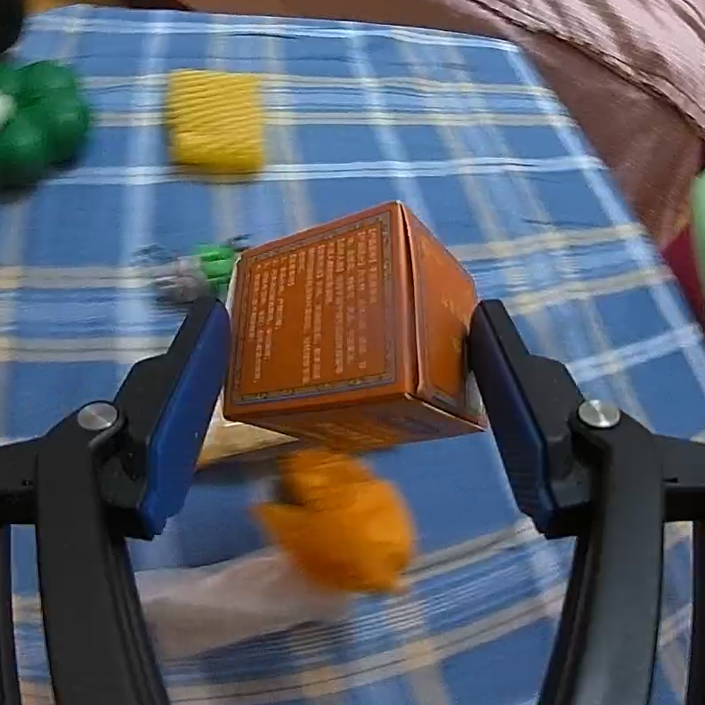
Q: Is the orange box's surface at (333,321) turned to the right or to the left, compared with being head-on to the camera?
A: left
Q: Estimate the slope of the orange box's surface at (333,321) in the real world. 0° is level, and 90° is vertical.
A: 41°
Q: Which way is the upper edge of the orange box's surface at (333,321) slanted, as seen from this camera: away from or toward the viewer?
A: away
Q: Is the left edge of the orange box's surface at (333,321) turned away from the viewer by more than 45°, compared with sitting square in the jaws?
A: no
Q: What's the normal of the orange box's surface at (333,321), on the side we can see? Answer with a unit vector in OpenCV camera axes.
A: (-0.46, -0.32, -0.83)
